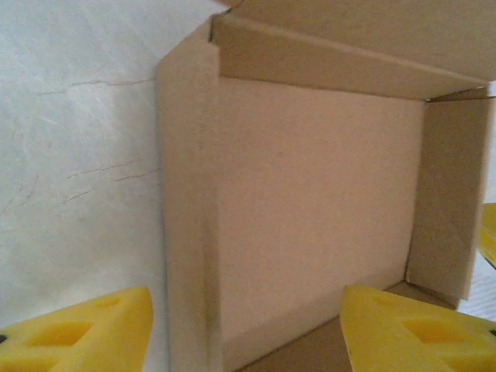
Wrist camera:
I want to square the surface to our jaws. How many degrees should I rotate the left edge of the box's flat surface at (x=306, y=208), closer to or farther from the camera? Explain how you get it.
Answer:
Normal (right, down, forward): (0.59, 0.17, -0.79)
Line between the fingertips: (1.00, -0.01, 0.01)
Result: Turn it farther from the camera by 36°.
